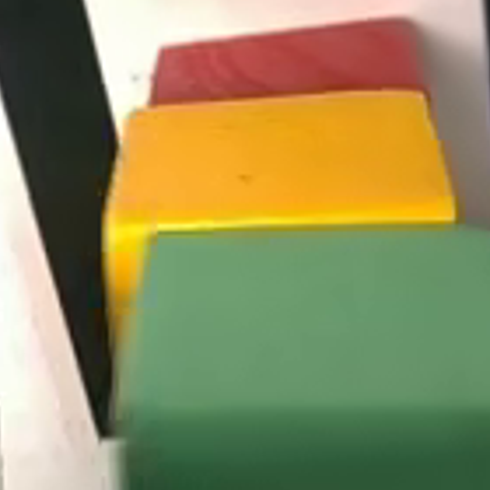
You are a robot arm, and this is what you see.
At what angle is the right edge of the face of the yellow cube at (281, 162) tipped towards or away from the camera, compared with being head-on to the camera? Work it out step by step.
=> Normal (right, down, forward): x=-0.03, y=-0.90, z=-0.44
Result: 4 deg towards
